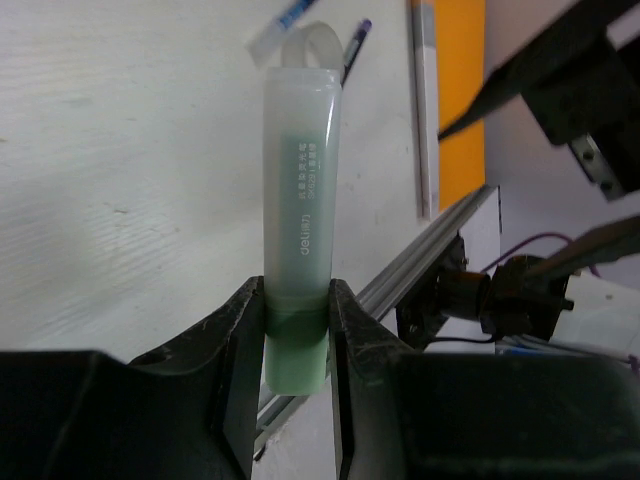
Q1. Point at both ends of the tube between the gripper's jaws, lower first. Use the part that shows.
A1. (x=297, y=397) and (x=301, y=20)

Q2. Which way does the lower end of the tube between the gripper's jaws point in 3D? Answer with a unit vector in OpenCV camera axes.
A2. (-0.03, 0.94, 0.34)

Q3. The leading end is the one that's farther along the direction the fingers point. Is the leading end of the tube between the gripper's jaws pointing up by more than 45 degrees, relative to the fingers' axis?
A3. yes

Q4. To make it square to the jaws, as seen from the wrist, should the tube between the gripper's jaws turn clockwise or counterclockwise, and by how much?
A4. turn it counterclockwise by 2 degrees

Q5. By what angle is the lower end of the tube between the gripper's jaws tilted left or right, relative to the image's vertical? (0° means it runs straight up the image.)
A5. left by 1 degree

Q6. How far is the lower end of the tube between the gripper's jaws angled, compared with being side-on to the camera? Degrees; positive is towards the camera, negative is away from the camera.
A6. -20

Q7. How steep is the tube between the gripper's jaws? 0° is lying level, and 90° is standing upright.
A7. 9 degrees

